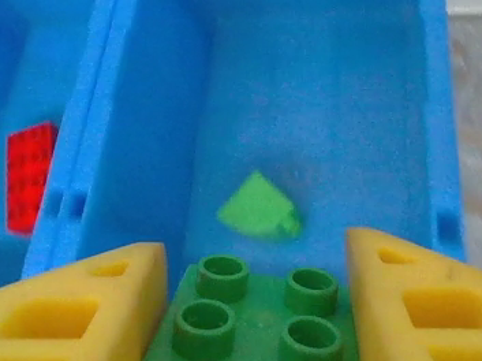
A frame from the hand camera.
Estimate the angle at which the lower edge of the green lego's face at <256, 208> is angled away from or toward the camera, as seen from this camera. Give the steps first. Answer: Normal (right, down, forward): [-0.26, -0.24, -0.94]
Result: 11° toward
